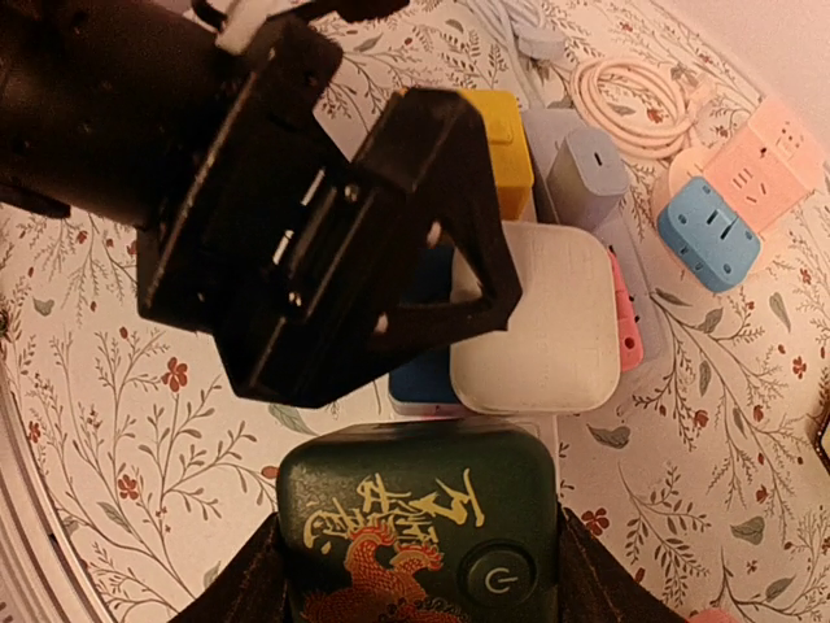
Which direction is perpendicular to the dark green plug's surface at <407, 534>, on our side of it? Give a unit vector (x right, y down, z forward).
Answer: (-0.07, -0.19, -0.98)
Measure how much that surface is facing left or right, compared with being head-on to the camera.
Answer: 5° left
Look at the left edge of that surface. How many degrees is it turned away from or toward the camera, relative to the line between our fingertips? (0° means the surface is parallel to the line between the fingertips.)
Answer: 3° away from the camera
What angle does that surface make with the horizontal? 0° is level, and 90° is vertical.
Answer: 8°
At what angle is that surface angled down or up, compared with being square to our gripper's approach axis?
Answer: 37° up
